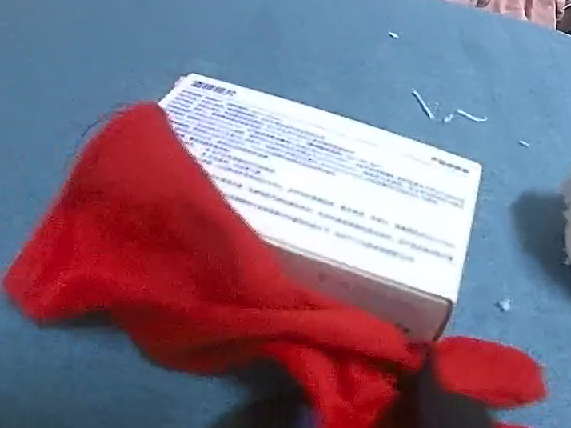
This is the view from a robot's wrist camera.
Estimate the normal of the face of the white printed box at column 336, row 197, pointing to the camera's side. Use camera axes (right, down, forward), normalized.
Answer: (0.06, -0.66, -0.75)
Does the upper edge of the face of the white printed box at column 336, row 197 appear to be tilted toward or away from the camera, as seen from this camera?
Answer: Away
